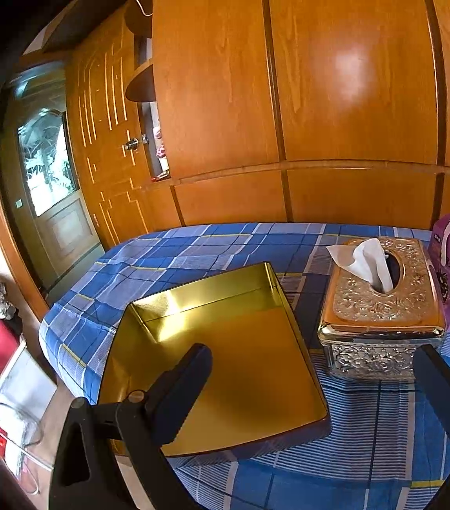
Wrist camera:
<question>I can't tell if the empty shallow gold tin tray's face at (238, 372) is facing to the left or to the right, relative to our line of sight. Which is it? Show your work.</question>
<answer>Normal (right, down, forward): [-0.29, -0.85, -0.45]
Result: Left.</answer>
